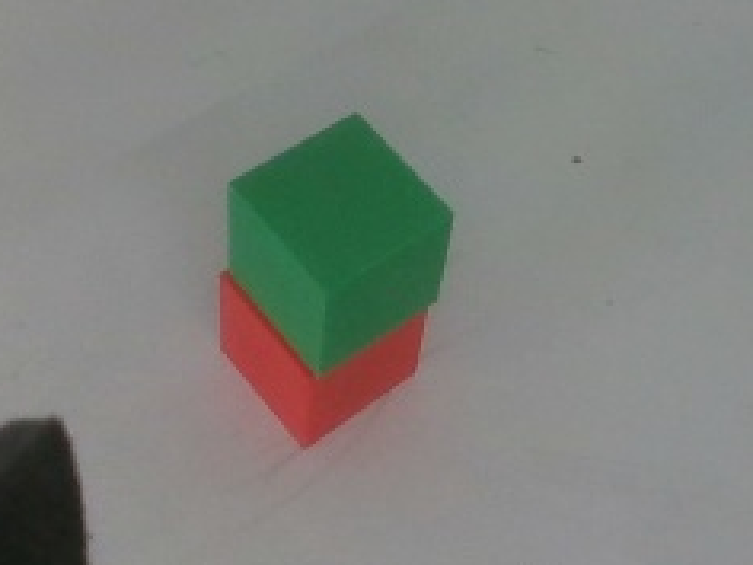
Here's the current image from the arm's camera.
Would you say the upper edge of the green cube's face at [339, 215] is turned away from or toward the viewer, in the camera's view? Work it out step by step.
Normal (right, down, forward): [0.09, -0.50, -0.86]
Result: Away
